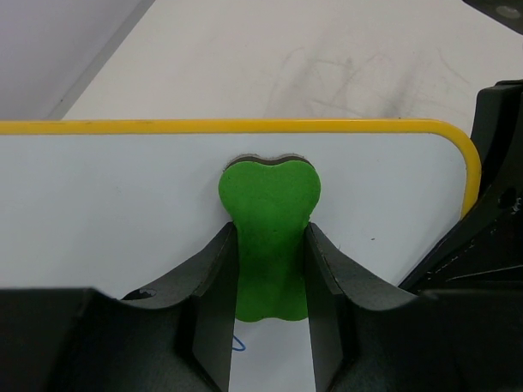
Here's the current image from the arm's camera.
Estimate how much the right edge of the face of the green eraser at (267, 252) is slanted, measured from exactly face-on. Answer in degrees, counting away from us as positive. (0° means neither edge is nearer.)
-1
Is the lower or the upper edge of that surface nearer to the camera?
upper
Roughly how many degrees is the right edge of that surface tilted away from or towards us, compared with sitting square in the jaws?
away by 1 deg
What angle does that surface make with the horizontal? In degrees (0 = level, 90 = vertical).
38 deg
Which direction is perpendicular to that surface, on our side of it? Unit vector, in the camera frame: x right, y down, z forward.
(-0.02, 0.37, -0.93)
